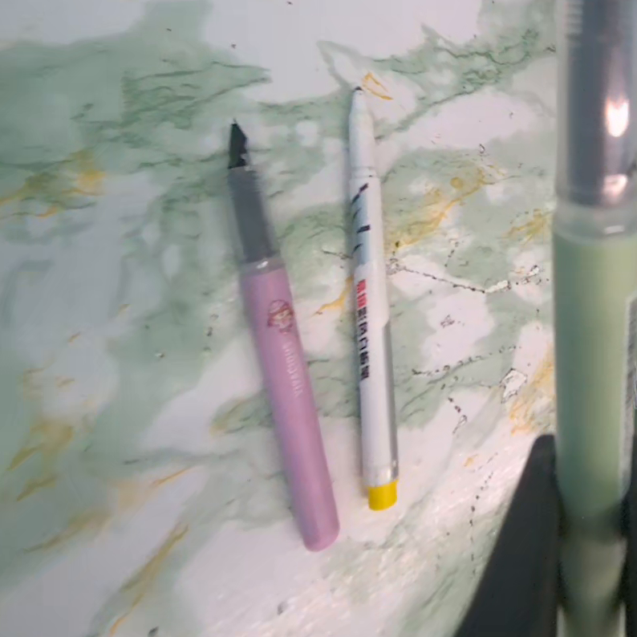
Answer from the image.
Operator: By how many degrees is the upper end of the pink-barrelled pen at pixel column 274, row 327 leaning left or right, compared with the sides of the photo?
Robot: Left by 13°
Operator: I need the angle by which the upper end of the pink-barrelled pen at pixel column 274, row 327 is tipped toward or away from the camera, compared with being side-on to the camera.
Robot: Toward the camera by 6°
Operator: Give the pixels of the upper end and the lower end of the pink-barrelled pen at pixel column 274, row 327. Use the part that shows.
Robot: column 229, row 124 and column 324, row 548
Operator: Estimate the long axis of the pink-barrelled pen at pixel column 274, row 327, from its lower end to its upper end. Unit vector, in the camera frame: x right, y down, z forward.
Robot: x=-0.27, y=-0.96, z=-0.10
